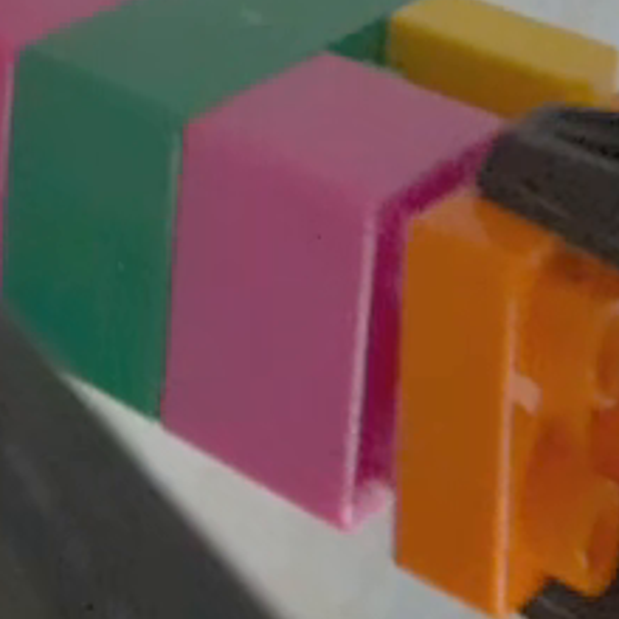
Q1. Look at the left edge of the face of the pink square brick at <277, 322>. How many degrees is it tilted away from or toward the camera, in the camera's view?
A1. 29 degrees away from the camera.

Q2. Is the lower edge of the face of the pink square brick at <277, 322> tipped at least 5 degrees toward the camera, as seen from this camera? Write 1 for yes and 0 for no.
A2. 0

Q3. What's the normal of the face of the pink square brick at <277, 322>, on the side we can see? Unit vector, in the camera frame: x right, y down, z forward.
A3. (-0.45, 0.30, -0.84)

